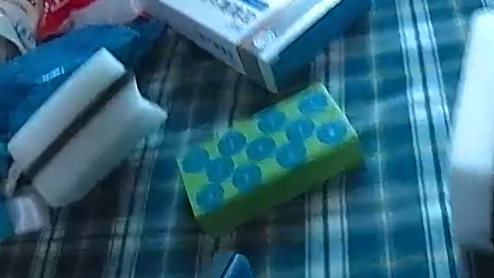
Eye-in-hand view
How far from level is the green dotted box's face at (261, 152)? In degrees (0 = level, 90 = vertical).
1 degree
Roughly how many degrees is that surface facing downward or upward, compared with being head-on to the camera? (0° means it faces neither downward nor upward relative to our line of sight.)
37 degrees upward
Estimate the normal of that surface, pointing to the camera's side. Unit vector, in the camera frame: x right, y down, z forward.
(-0.31, -0.60, -0.74)
